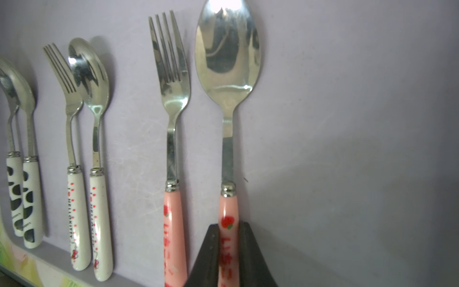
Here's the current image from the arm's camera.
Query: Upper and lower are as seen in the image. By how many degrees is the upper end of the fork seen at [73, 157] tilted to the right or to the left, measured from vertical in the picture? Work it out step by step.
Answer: Ends: upper [65, 45]; lower [81, 270]
Result: to the left by 4 deg
